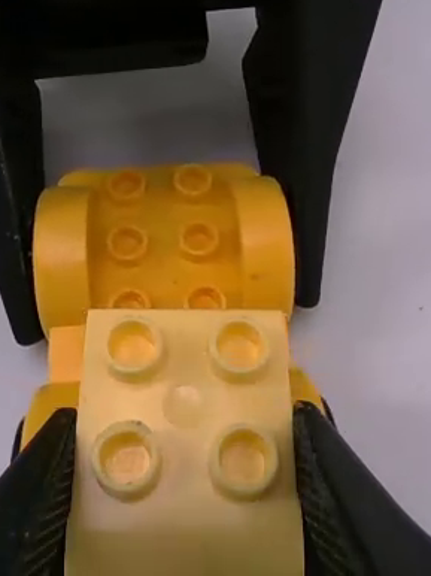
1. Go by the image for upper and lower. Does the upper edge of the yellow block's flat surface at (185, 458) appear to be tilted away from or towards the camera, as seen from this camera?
away from the camera
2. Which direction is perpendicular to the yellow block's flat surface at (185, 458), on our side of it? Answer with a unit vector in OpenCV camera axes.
(0.01, -0.41, -0.91)
